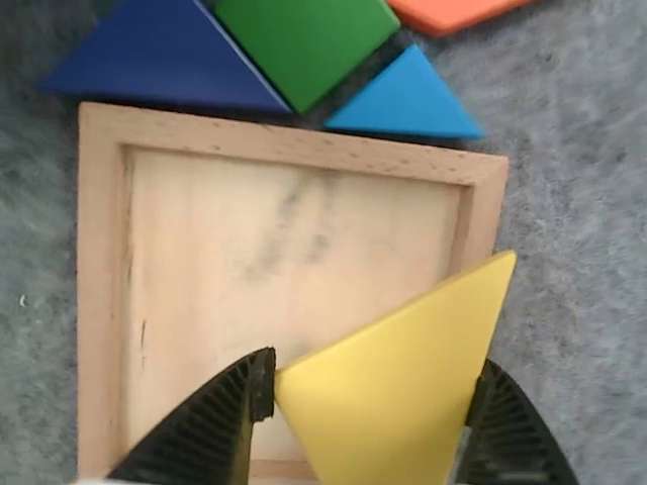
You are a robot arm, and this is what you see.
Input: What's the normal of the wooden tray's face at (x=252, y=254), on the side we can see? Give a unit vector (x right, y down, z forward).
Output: [0.16, 0.39, -0.91]
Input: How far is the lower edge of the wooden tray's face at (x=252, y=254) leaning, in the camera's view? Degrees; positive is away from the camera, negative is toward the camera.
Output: 24
